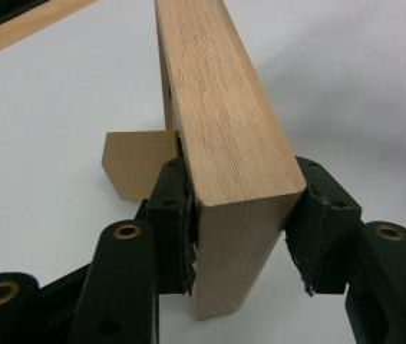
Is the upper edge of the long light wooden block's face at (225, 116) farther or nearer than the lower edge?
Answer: Farther.
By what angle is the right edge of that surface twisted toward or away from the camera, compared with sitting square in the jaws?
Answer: Away from the camera by 5 degrees.
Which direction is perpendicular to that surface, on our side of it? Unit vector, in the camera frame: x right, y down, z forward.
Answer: x=0.06, y=-0.58, z=-0.81
